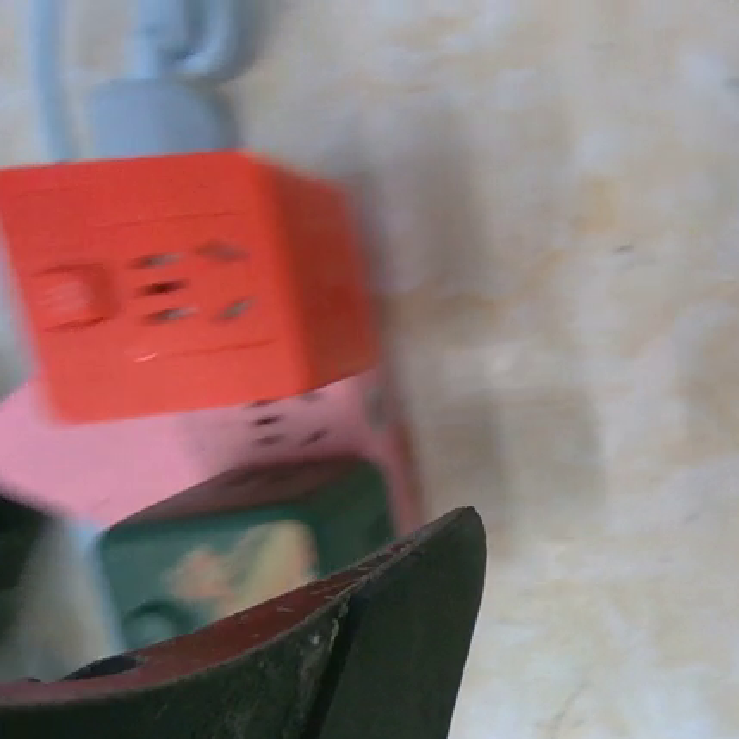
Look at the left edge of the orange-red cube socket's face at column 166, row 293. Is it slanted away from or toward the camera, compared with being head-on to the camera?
Away
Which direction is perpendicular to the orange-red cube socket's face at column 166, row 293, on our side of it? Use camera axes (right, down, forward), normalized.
x=-0.25, y=0.11, z=-0.96
